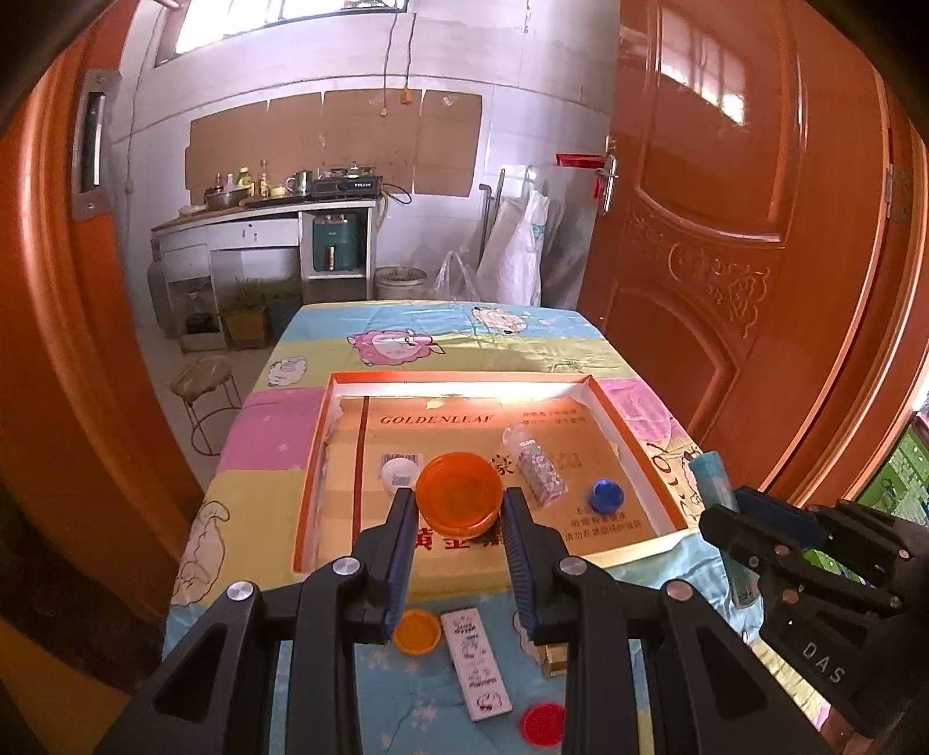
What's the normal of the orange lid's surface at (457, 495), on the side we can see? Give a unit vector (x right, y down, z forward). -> x=0.08, y=-0.56, z=-0.82
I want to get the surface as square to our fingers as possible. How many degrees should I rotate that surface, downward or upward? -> Turn it down by 45 degrees.
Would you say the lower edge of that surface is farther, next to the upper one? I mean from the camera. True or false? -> False.
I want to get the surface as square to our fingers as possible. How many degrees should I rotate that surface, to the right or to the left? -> Turn it left by 5 degrees.
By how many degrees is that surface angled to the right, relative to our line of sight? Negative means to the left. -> 4
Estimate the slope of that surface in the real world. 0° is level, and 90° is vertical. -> 23 degrees.
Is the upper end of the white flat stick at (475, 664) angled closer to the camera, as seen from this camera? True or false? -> False.
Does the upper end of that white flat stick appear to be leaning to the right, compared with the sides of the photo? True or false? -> False.
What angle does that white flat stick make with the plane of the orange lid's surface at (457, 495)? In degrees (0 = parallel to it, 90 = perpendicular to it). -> 22 degrees.
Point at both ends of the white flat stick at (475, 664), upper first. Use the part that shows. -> (458, 609) and (494, 717)
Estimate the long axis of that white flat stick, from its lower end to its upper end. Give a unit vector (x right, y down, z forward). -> x=-0.28, y=-0.54, z=0.79
